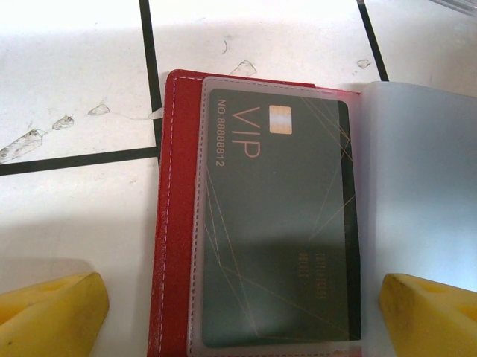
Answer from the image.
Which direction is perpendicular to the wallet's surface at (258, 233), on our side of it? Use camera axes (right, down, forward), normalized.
[0.14, -0.24, -0.96]
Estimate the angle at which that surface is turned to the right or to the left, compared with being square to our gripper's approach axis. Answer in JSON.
{"direction": "right", "degrees": 10}
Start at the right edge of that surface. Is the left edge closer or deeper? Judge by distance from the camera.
closer
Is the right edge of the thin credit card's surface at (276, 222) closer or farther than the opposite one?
farther
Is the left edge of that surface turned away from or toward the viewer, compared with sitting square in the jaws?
toward
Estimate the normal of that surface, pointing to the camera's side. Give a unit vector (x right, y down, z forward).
[0.15, -0.24, -0.96]
